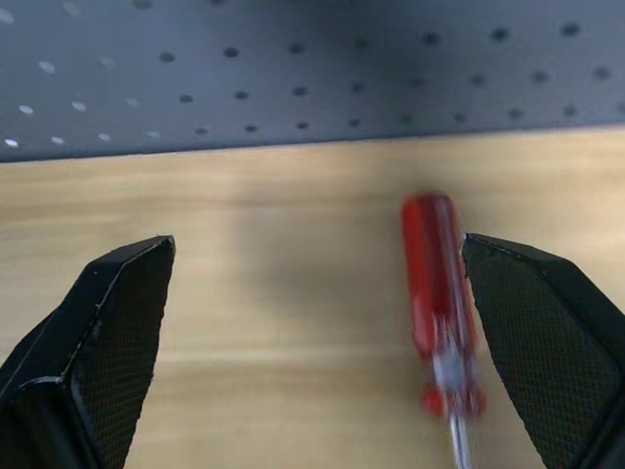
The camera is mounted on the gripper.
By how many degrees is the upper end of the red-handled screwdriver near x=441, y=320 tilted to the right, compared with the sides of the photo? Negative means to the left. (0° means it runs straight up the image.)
-8
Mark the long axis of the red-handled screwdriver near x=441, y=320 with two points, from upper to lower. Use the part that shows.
x=424, y=194 and x=460, y=468
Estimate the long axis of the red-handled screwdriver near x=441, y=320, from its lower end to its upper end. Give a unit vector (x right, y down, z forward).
[-0.03, -0.95, 0.32]
